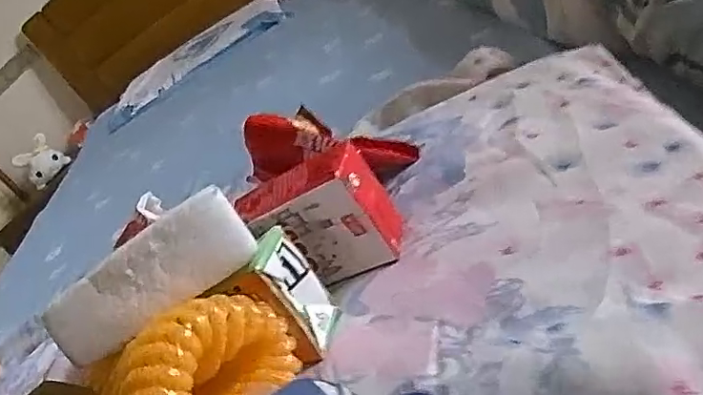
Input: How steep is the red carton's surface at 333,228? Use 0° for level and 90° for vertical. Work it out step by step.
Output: Normal (right, down, forward): [-0.08, 0.43, -0.90]
Up: [-0.49, -0.78, -0.39]
Result: 87°.
